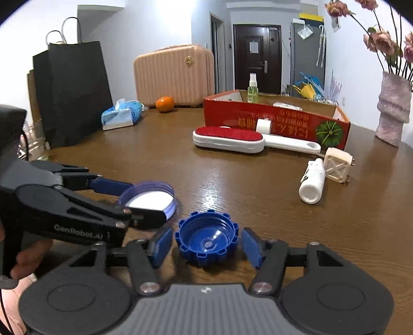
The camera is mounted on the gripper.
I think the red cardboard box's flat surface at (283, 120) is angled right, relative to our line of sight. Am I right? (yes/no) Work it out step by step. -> Normal (right, down, forward): [-0.49, 0.48, -0.73]
Result: no
